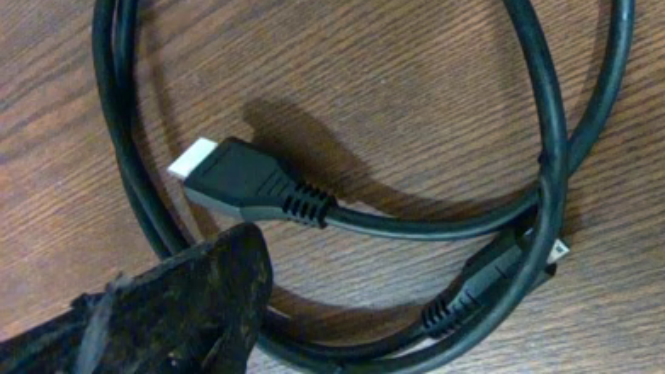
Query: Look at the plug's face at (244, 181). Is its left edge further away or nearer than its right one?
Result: further away
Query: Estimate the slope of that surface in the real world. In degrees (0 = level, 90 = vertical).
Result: 43°
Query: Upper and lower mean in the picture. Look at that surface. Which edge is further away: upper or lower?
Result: upper
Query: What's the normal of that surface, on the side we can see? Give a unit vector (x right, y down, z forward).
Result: x=-0.33, y=-0.44, z=-0.84
